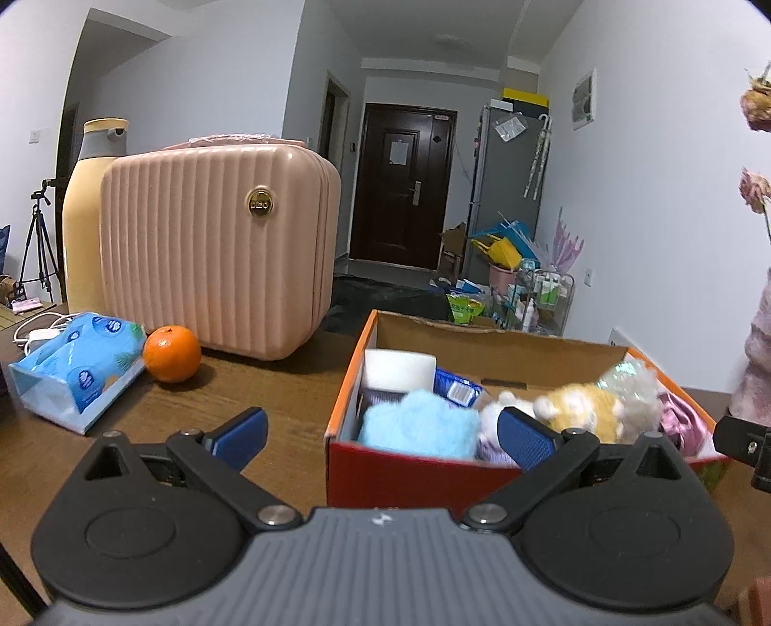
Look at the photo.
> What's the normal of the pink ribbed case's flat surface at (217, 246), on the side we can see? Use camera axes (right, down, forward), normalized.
x=-0.11, y=0.31, z=-0.94
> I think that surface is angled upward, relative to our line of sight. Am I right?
nope
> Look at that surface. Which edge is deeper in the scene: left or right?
the left edge
